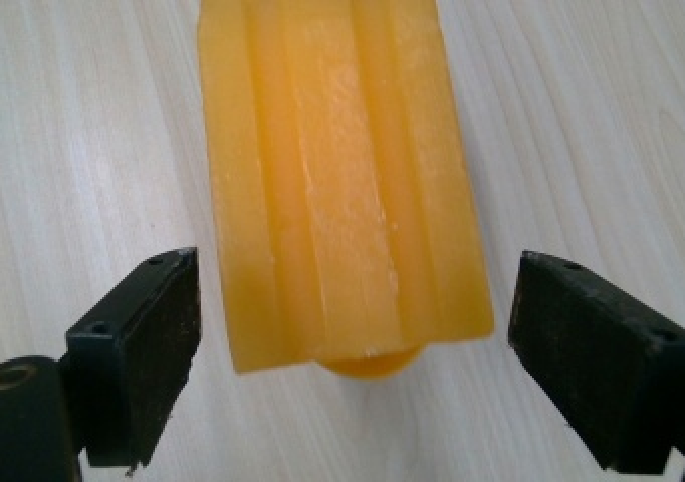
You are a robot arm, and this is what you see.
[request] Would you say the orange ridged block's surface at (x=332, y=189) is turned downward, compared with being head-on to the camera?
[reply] no
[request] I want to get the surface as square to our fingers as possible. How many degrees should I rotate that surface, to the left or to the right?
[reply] turn it 1° left
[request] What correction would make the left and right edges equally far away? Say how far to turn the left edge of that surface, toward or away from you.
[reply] turn it 4° away from me
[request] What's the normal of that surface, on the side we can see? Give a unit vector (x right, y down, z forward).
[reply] x=0.09, y=-0.11, z=-0.99
